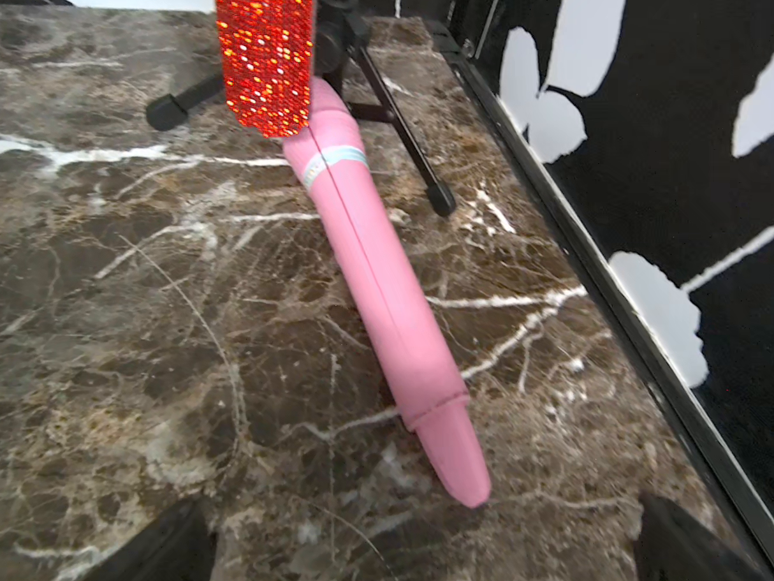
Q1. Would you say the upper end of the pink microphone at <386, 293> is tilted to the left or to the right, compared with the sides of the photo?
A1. to the left

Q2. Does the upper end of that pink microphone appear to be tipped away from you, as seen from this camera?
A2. yes

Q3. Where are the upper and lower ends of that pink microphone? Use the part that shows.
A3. <297, 84> and <476, 506>

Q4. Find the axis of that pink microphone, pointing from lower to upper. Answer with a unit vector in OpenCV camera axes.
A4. (-0.39, -0.85, 0.36)

